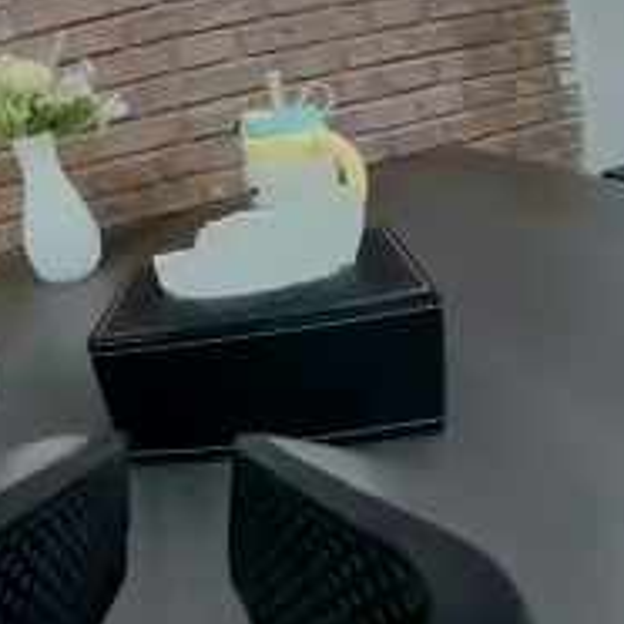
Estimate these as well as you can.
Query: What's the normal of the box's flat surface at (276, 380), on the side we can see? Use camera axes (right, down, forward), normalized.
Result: [0.08, 0.44, -0.89]
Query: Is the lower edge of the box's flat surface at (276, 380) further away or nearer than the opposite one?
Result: Further away
